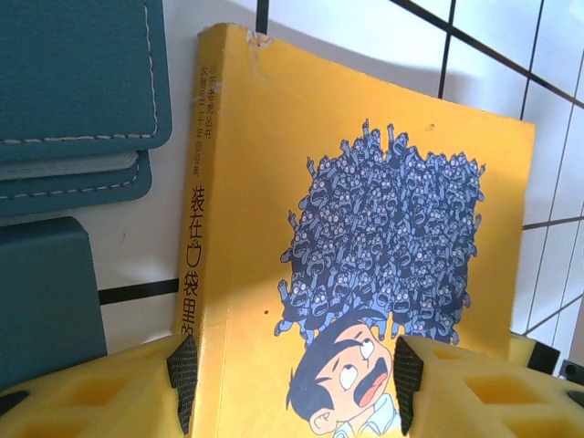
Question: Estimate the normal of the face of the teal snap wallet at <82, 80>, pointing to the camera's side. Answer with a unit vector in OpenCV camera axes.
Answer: (0.63, 0.25, -0.73)

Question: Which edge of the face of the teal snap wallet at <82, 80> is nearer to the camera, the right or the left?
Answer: the left edge

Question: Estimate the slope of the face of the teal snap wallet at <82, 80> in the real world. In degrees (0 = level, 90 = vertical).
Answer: 4°

